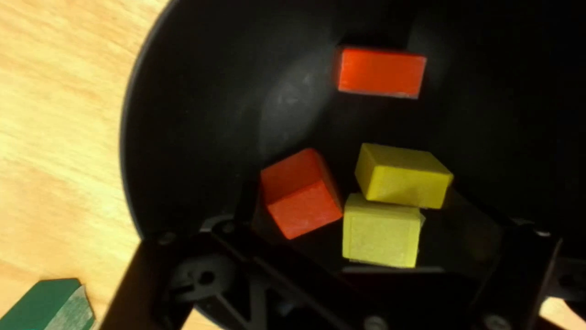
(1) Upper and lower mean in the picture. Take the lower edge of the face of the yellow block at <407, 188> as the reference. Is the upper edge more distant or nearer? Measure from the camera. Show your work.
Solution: Normal (right, down, forward): x=-0.06, y=0.37, z=-0.93
Result: Nearer.
